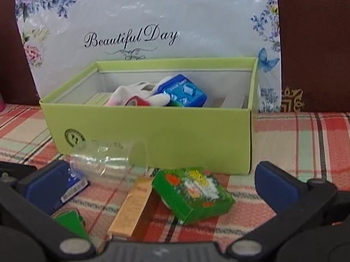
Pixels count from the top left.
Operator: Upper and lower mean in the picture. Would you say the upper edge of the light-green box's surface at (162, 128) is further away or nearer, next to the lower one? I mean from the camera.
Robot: nearer
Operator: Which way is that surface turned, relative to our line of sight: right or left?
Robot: left
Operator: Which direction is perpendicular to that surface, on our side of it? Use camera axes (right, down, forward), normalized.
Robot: (-0.29, 0.56, -0.77)
